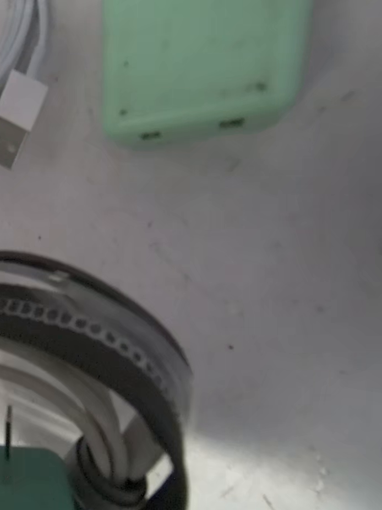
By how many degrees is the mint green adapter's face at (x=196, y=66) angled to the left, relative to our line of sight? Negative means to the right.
4

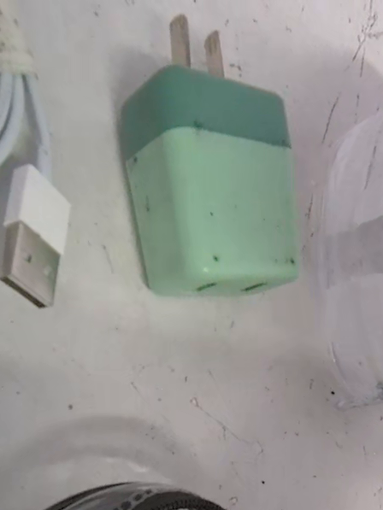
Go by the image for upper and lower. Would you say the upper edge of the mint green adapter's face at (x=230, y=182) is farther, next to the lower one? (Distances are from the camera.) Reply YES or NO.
YES

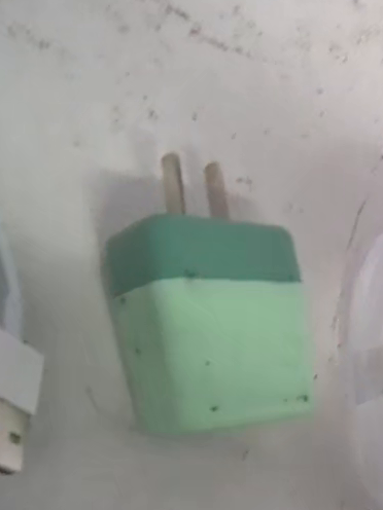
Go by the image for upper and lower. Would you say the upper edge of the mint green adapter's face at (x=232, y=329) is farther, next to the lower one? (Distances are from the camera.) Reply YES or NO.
YES

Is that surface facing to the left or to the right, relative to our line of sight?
to the right

